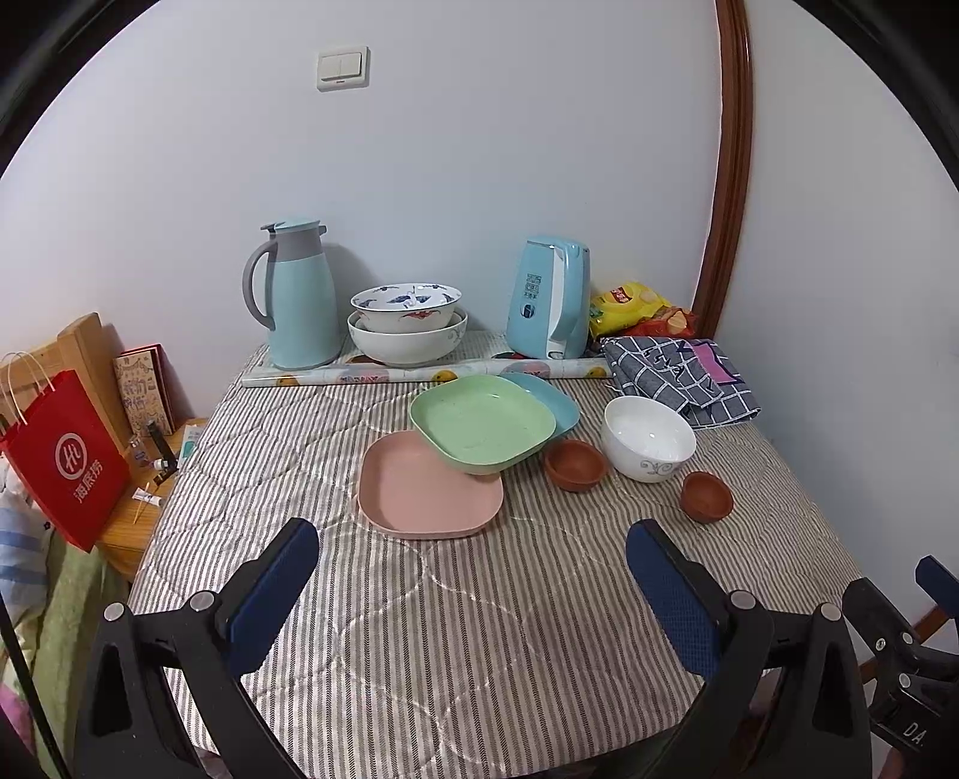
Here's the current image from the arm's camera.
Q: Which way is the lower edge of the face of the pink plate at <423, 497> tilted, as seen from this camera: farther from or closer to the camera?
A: Closer to the camera.
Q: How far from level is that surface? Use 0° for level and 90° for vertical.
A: 4°.
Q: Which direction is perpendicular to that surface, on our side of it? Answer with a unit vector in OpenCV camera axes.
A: (0.03, -0.81, -0.59)
